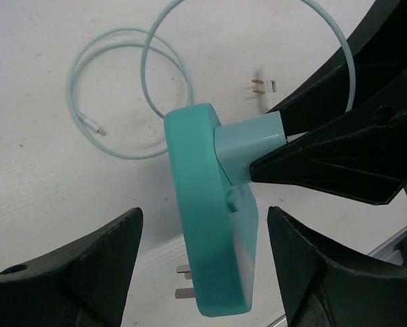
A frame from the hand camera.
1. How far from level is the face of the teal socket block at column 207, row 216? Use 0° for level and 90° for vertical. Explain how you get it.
Normal (right, down, forward): [-0.23, -0.03, -0.97]
Up: [0.27, -0.08, -0.96]
Result: 29°
